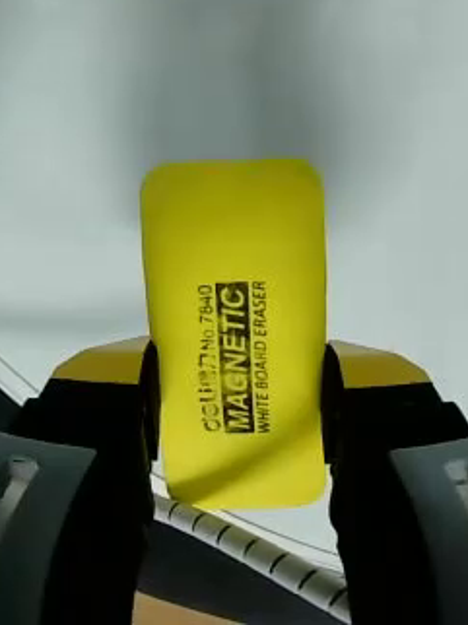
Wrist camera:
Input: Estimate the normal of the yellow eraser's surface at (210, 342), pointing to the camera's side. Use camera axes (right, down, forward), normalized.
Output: (0.02, 0.19, -0.98)
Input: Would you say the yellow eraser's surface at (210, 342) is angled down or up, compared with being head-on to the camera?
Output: down
